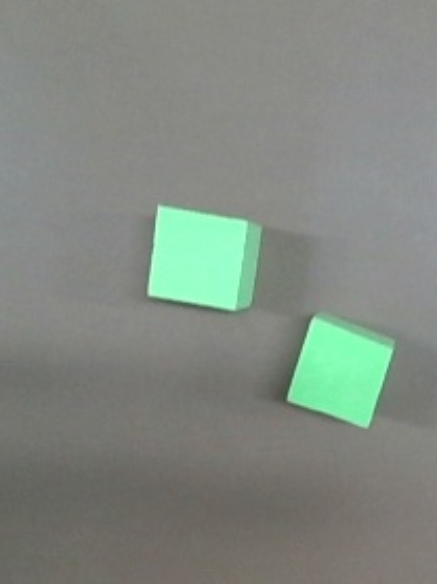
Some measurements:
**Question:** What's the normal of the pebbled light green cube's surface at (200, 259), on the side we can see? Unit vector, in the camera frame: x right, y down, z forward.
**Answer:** x=-0.22, y=0.06, z=-0.97

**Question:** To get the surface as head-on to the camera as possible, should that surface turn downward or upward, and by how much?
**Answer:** Turn it 2° upward

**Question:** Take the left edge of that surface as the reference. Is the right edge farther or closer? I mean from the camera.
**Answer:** Closer

